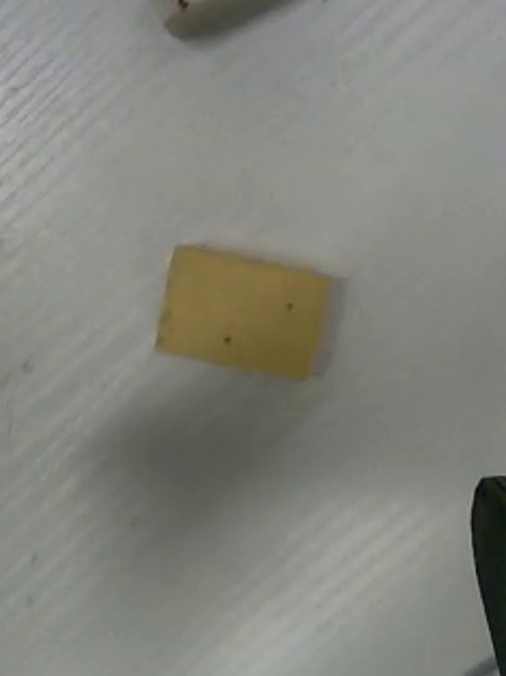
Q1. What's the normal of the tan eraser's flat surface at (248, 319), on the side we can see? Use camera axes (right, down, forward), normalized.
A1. [-0.06, 0.12, -0.99]

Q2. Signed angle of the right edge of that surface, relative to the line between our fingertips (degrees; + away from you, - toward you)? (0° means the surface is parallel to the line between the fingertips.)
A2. -4

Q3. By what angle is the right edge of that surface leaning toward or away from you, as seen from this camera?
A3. Toward by 3 degrees

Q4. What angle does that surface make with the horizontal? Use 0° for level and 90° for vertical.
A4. 3 degrees

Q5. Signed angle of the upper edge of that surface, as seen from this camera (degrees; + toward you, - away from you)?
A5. 6

